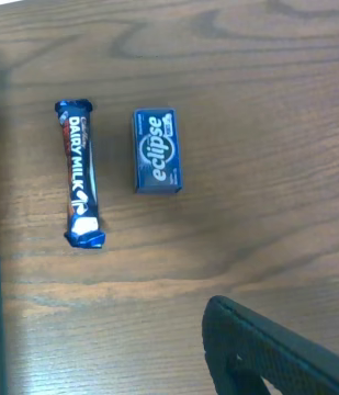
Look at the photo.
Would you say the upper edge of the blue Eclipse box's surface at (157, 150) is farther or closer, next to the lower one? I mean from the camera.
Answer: farther
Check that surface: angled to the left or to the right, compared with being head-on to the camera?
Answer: to the right
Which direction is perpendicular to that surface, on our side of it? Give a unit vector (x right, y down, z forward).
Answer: (0.22, -0.26, -0.94)
